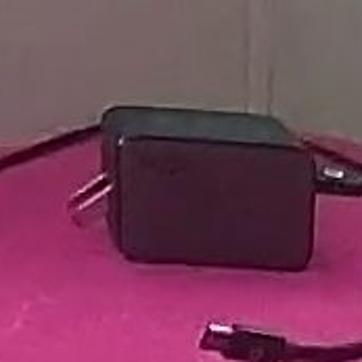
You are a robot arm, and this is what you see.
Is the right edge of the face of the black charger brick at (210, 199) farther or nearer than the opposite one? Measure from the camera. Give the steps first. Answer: Normal (right, down, forward): (0.16, 0.22, -0.96)
Result: farther
